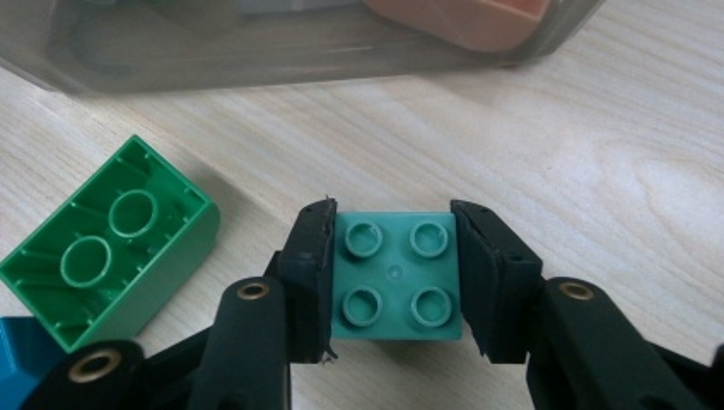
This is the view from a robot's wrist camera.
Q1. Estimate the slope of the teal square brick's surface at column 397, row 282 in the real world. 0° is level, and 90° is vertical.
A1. 2 degrees

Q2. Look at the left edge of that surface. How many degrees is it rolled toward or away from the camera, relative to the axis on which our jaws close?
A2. away from the camera by 1 degree

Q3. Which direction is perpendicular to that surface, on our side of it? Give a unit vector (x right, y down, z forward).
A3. (-0.01, -0.27, -0.96)

